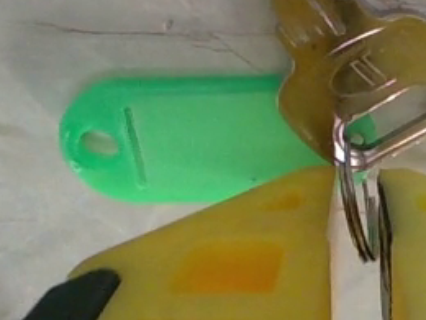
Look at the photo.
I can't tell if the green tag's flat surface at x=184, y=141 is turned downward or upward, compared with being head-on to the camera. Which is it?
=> downward
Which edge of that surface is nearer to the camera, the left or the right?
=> the right edge
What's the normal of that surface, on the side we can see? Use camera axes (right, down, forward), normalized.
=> (-0.26, 0.65, -0.72)
